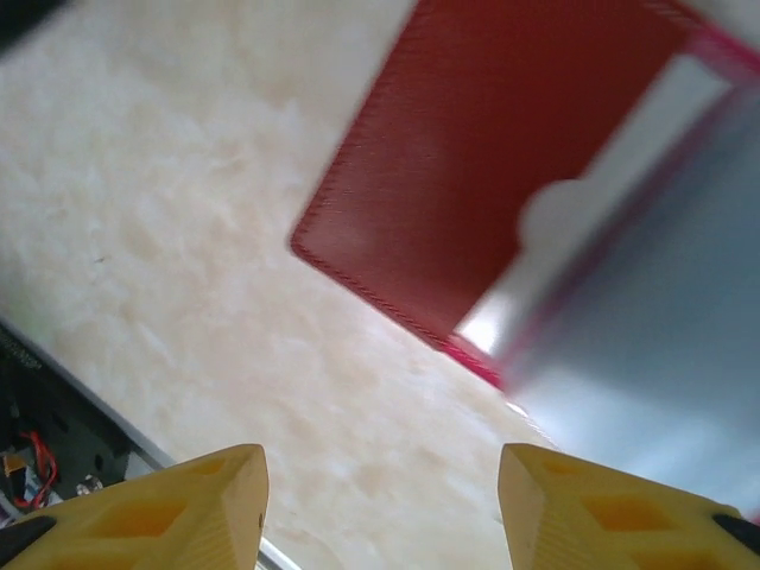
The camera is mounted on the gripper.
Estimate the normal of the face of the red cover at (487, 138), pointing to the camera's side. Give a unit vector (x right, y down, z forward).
[-0.35, 0.18, -0.92]
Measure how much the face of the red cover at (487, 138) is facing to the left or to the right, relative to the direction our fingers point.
21 degrees left.
